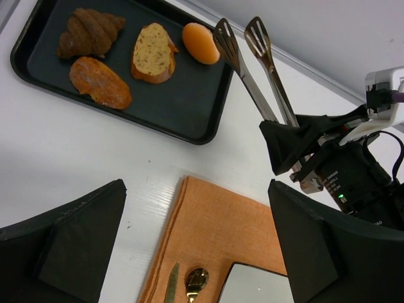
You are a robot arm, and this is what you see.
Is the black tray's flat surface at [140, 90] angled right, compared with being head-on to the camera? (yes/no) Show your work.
Normal (right, down, forward): (0.35, -0.15, -0.92)
Result: yes
